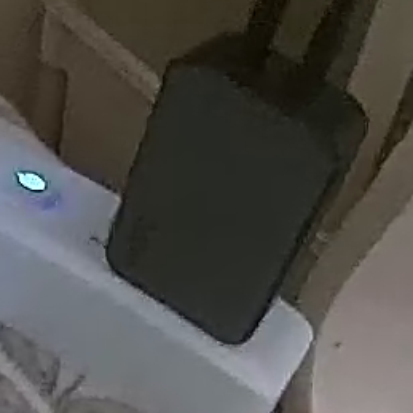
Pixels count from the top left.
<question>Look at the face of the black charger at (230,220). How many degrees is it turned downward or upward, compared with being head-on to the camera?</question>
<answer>down by 22°</answer>
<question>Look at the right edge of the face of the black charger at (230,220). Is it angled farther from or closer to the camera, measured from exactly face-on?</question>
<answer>closer</answer>
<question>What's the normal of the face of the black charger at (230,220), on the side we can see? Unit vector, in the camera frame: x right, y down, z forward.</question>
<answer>x=-0.29, y=0.36, z=-0.89</answer>
